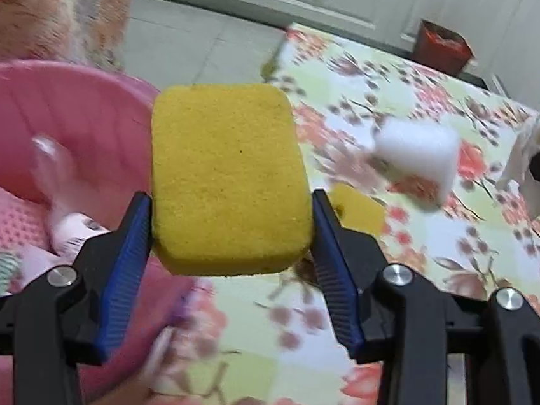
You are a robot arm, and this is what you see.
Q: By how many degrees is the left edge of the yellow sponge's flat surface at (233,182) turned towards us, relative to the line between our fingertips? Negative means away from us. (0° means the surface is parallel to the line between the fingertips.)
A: 3
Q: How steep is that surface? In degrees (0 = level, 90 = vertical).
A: 15 degrees
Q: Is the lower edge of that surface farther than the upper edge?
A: no
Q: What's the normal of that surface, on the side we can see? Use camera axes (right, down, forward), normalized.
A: (0.15, -0.38, -0.91)
